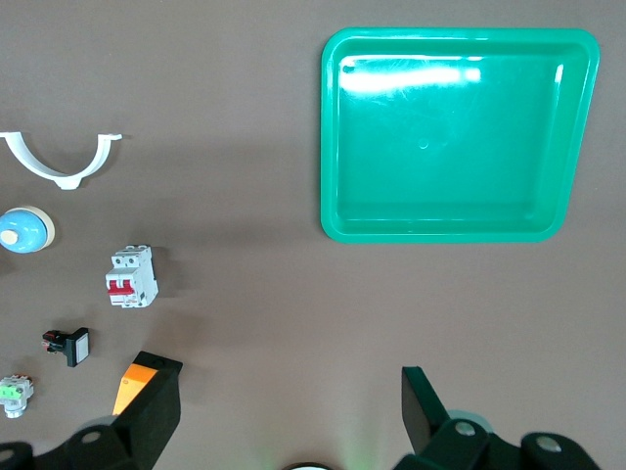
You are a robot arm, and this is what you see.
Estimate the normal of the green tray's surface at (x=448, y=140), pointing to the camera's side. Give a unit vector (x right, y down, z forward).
[0.01, 0.31, -0.95]

